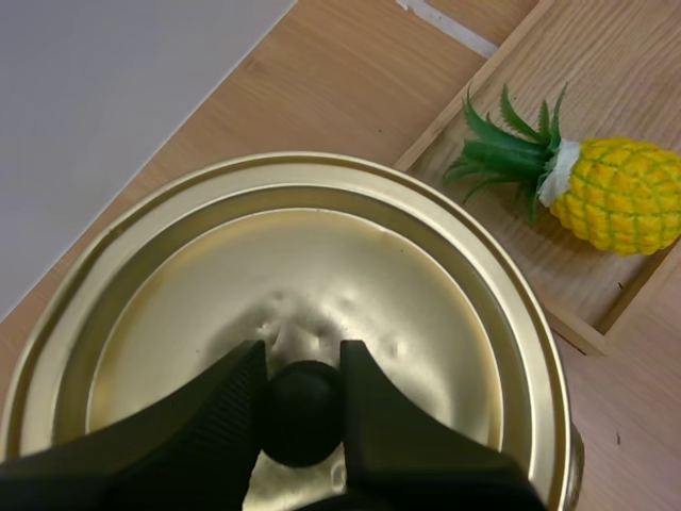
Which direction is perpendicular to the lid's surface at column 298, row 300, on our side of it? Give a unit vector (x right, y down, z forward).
(0.01, -0.14, -0.99)
